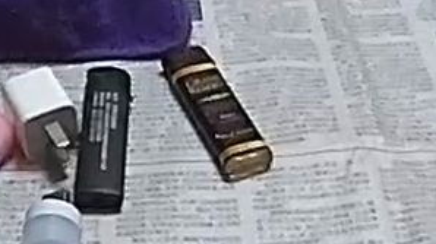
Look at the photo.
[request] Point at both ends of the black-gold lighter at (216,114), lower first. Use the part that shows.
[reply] (257,178) and (174,51)
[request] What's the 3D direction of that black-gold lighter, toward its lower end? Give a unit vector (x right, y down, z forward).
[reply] x=0.42, y=0.65, z=-0.64
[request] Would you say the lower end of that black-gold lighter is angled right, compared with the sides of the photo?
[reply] Yes
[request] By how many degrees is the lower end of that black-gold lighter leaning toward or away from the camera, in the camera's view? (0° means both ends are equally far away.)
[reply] Toward by 40 degrees
